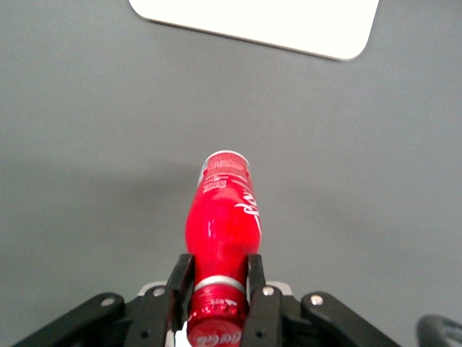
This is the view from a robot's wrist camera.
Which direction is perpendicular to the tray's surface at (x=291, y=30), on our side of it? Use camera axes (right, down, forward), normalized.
(0.00, 0.22, -0.98)
